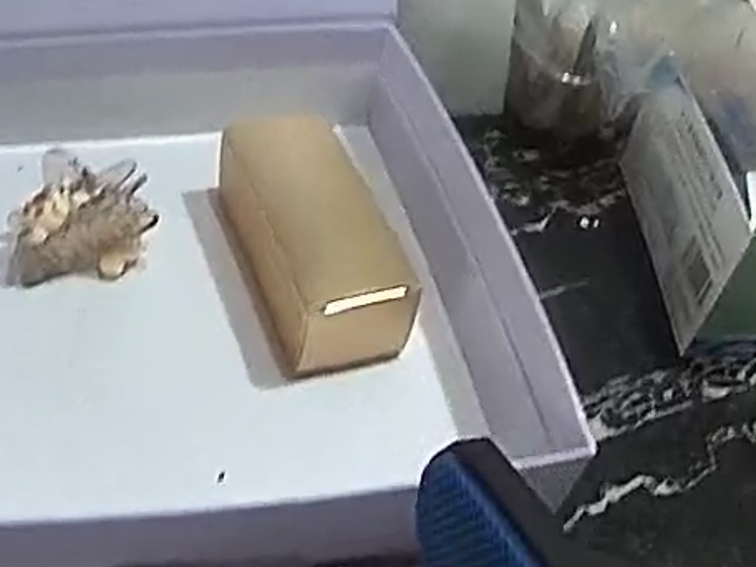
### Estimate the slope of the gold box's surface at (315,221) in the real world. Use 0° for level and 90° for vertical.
1°

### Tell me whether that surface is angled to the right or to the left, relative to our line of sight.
To the right

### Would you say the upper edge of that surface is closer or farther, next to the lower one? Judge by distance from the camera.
Farther

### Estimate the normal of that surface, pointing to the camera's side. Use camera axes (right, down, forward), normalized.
(0.18, -0.66, -0.73)

